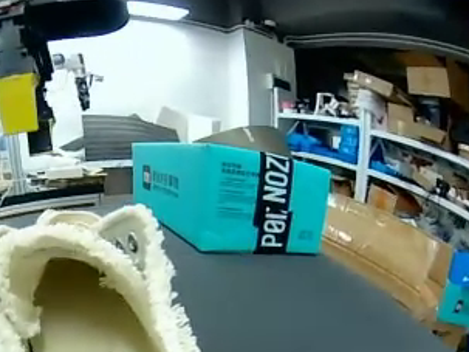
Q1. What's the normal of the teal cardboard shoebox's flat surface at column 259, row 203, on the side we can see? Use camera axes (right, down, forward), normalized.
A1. x=0.52, y=0.13, z=-0.85

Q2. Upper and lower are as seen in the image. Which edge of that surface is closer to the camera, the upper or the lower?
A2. upper

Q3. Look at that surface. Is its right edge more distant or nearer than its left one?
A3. more distant

